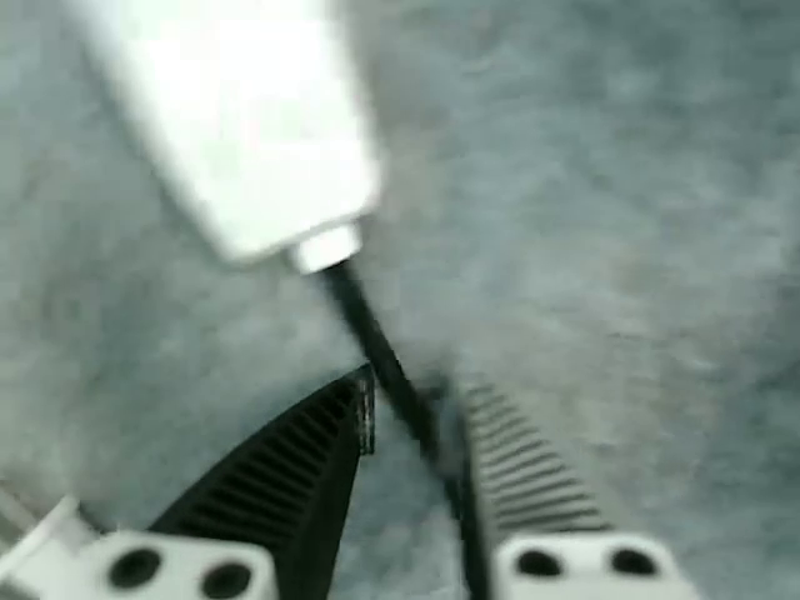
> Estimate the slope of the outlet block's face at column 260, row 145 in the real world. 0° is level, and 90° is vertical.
4 degrees
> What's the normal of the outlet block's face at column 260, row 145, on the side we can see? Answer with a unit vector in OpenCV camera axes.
(0.00, 0.36, -0.93)
